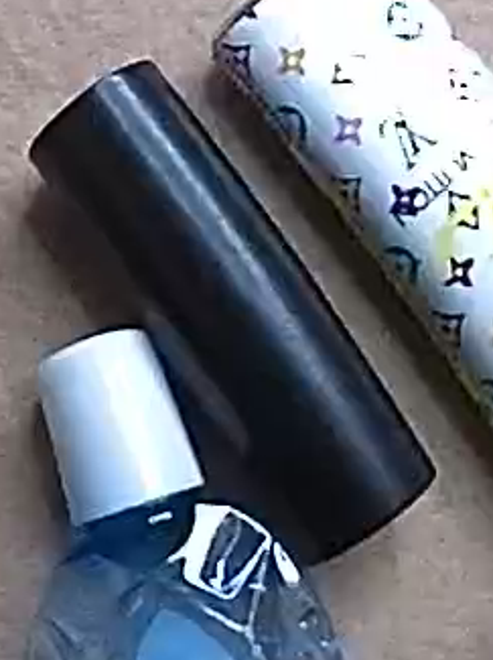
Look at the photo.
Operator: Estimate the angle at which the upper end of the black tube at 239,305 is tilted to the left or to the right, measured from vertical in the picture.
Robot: Left by 32°
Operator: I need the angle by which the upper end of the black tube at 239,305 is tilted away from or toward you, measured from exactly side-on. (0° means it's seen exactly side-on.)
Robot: Away by 1°
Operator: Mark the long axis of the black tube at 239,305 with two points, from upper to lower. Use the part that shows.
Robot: 93,84 and 374,532
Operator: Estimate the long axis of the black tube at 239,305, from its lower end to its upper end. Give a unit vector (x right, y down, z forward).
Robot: x=-0.55, y=-0.84, z=0.00
